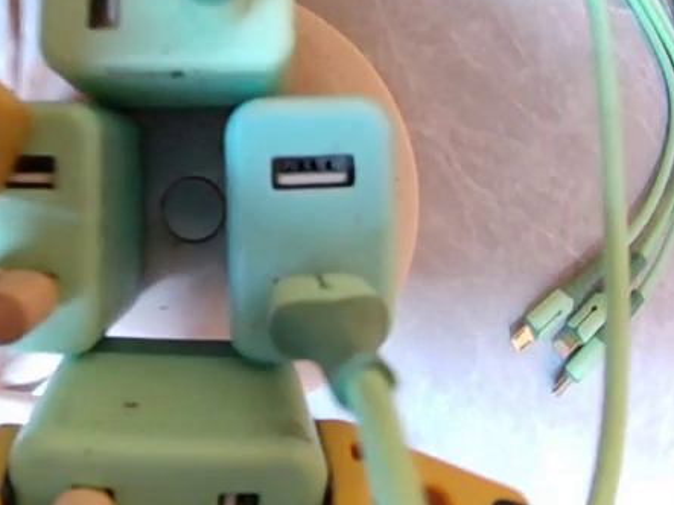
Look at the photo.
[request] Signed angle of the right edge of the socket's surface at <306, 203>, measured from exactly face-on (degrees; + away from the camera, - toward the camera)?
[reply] 6
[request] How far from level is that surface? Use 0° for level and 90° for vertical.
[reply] 2°
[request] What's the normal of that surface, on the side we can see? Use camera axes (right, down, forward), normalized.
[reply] [0.14, 0.13, -0.98]
